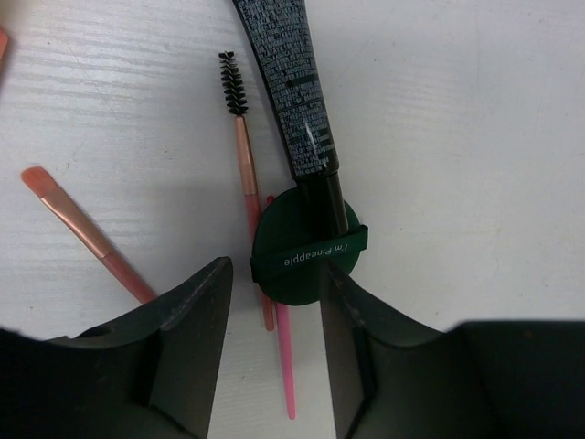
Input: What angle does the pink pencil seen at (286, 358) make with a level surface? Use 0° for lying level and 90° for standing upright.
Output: 0°
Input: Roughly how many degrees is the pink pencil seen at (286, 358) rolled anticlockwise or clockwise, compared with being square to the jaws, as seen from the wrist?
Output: anticlockwise by 5°
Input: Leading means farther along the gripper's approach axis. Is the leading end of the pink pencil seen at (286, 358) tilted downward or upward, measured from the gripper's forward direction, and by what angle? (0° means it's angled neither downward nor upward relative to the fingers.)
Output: upward by 59°
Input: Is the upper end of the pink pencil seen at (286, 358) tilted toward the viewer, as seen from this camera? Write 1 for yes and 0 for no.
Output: 1
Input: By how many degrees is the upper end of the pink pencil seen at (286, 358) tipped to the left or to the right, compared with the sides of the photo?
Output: to the left by 5°
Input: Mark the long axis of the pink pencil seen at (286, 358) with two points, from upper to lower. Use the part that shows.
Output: (281, 302) and (292, 419)
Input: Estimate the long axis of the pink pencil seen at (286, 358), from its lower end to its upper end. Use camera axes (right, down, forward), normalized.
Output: (-0.07, -0.95, -0.32)
